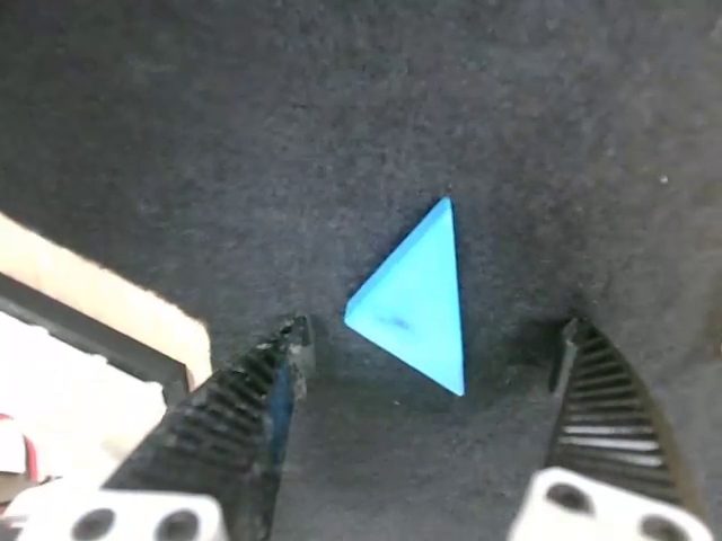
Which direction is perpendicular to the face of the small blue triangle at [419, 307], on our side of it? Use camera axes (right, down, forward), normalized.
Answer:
(-0.10, 0.46, -0.88)
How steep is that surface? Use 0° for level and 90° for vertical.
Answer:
2°
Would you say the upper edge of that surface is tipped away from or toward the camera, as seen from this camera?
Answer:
Toward
